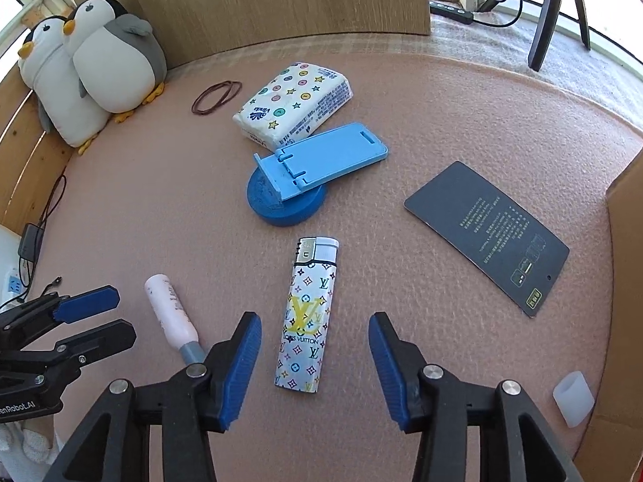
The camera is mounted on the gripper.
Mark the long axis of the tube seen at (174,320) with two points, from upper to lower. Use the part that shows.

(154,275) and (197,364)

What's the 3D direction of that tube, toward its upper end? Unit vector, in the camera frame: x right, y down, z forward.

(-0.59, -0.75, 0.30)

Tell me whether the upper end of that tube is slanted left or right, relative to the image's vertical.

Left

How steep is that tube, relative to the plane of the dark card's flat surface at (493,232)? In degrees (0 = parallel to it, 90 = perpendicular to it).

8 degrees

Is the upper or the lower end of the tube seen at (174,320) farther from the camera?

Upper

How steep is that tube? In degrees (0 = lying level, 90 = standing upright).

8 degrees

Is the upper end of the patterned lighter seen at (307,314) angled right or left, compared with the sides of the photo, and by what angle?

Right by 8 degrees

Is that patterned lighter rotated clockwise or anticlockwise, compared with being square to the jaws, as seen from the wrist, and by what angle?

Clockwise by 9 degrees

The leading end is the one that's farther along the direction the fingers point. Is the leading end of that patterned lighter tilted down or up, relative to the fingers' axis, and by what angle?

Up by 60 degrees

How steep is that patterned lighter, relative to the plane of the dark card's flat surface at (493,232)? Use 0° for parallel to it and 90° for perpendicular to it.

2 degrees

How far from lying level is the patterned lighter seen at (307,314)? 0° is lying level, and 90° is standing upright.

2 degrees

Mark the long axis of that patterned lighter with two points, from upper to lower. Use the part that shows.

(317,236) and (296,391)

